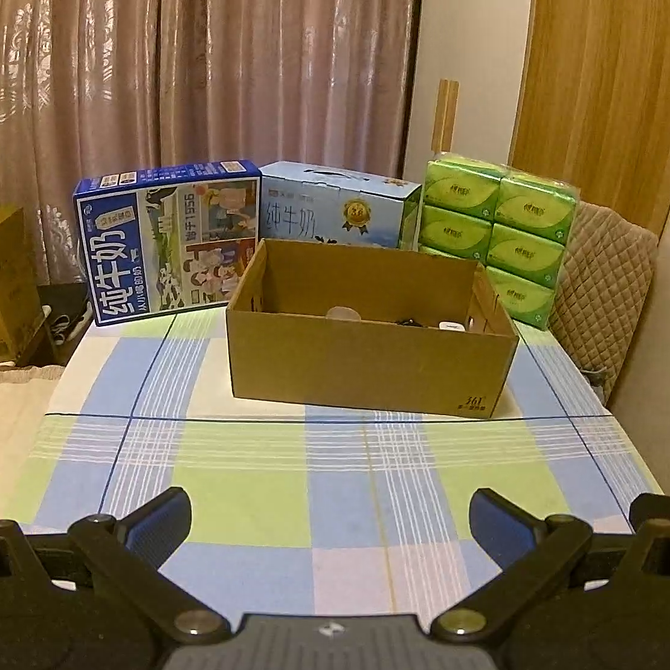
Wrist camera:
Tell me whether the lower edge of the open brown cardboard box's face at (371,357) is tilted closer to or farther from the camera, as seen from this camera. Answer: Farther from the camera
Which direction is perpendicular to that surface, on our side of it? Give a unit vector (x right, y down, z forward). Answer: [-0.05, 0.57, -0.82]
